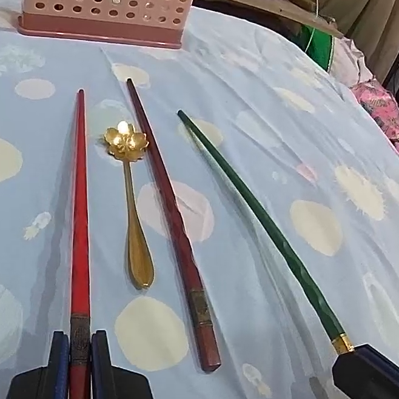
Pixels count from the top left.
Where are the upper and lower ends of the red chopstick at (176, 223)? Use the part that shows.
(127, 79) and (213, 371)
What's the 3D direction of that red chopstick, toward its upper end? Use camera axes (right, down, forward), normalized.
[-0.27, -0.72, 0.64]
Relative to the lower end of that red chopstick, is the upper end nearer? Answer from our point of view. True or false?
False.
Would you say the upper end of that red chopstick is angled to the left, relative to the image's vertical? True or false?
True.
